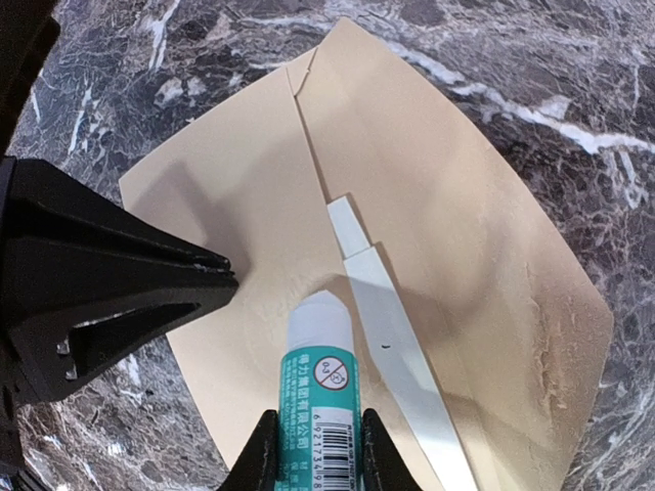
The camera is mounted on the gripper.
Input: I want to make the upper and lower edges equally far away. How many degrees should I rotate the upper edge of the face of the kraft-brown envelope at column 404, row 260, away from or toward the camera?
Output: Turn it 4° away from the camera.
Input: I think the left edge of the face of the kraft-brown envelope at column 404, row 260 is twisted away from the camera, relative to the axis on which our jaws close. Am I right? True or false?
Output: True.
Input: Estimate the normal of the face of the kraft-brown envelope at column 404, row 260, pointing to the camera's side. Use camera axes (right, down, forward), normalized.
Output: (-0.25, 0.03, -0.97)
